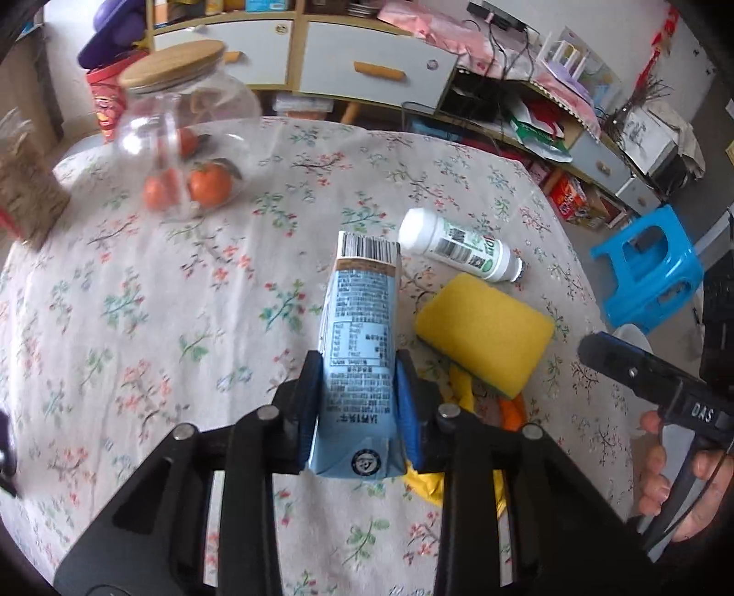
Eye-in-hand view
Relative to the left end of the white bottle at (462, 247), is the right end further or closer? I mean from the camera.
Further
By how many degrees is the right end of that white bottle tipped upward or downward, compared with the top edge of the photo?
23 deg down
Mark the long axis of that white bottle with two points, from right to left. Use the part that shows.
(521, 274) and (401, 223)
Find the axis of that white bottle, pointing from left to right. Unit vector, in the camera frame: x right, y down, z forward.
x=0.94, y=0.32, z=0.10
